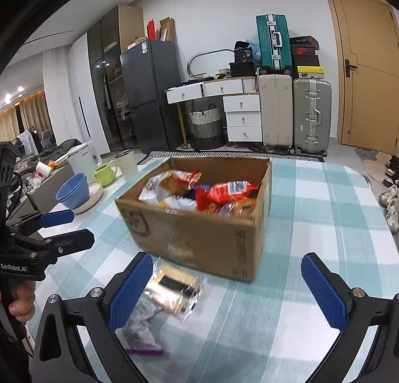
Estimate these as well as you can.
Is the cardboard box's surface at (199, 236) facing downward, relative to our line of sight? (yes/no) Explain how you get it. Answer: Normal (right, down, forward): [-0.44, 0.53, -0.72]
Result: yes
